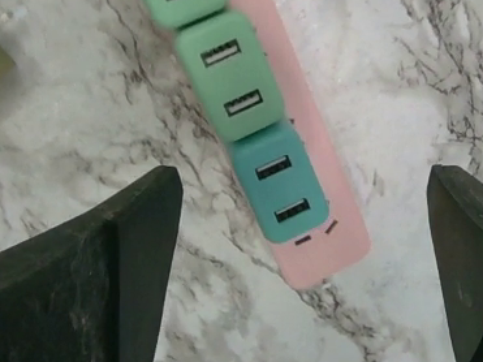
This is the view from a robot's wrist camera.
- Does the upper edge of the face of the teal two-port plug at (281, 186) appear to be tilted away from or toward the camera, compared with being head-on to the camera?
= Toward the camera.
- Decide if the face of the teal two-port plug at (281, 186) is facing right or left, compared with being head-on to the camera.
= Right.
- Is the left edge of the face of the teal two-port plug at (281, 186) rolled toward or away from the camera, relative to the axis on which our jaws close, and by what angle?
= 17° toward the camera.
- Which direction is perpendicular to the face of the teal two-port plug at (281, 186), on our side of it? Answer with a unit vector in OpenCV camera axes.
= x=0.16, y=0.35, z=-0.93
